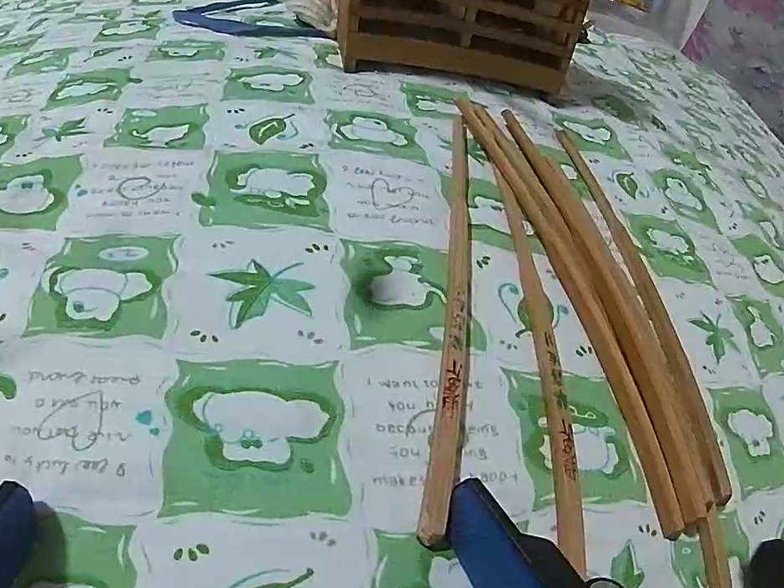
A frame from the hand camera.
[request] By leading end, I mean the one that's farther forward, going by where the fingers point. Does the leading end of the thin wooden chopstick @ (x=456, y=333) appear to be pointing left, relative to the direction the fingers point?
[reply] no
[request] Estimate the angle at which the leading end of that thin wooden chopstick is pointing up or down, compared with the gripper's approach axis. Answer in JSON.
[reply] {"direction": "up", "degrees": 38}
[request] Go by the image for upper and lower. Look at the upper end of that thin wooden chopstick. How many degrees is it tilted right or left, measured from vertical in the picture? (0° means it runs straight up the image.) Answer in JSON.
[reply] {"direction": "right", "degrees": 3}
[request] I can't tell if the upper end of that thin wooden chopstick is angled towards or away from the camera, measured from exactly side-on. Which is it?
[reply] away
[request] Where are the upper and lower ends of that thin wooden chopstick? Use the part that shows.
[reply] (x=456, y=117) and (x=430, y=548)
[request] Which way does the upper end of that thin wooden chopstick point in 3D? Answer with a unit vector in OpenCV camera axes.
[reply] (0.12, -0.70, 0.70)
